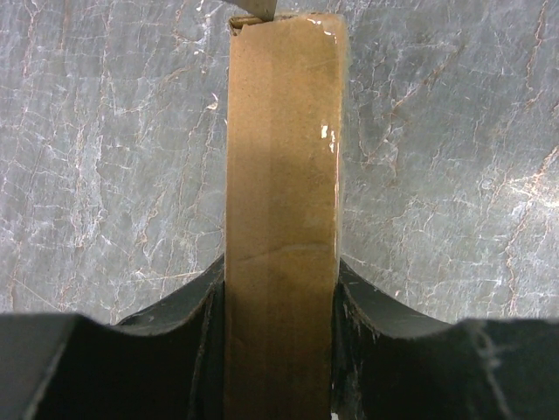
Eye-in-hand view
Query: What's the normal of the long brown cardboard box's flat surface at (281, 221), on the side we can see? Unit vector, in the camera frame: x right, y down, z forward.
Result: x=-0.10, y=0.05, z=-0.99
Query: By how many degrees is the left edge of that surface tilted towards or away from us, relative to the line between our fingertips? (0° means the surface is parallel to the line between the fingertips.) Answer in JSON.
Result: {"direction": "away", "degrees": 5}
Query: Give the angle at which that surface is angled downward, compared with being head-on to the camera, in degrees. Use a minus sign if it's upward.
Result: 5
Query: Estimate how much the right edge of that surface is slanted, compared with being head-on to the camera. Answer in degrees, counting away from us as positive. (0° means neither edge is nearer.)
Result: -6
